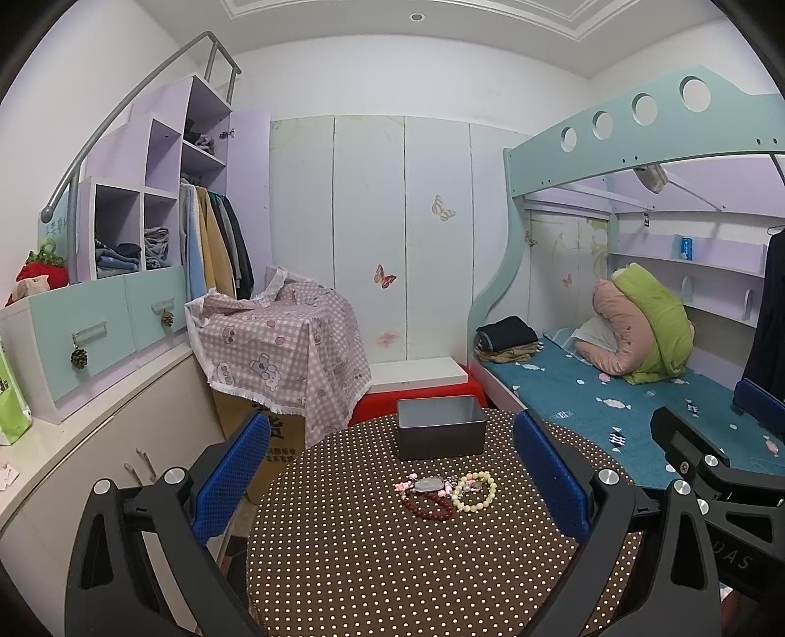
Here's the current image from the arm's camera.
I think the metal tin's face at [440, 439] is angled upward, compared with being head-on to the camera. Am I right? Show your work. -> Normal (right, down, forward): x=0.01, y=0.22, z=-0.98
Result: no
